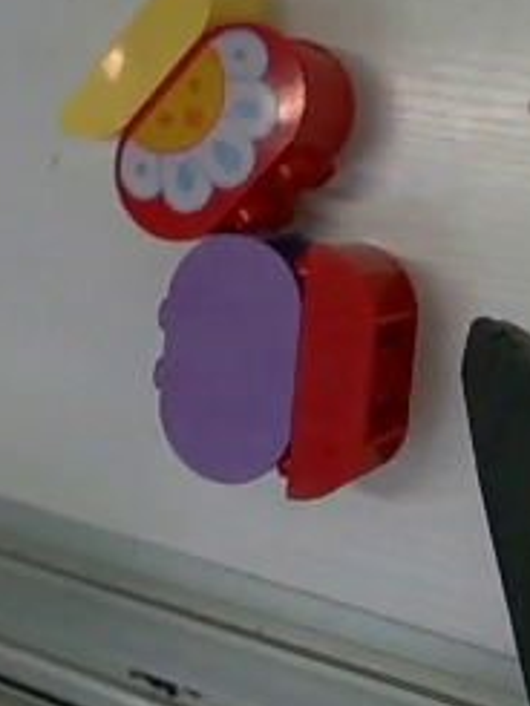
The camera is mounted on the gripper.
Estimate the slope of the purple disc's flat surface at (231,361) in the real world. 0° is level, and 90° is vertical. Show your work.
Normal (right, down, forward): [-0.44, 0.08, -0.89]
Up: [-0.45, 0.11, -0.89]
Result: 2°

